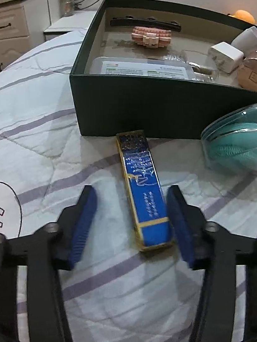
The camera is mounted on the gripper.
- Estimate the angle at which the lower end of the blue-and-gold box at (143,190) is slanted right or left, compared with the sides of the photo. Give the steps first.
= Ends: lower (156,248); upper (130,131)
Result: Right by 12 deg.
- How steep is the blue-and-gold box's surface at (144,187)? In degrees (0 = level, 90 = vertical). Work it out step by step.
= Normal (right, down, forward): (0.07, -0.46, -0.88)
Up: (0.08, -0.46, -0.88)
Result: 1 deg.
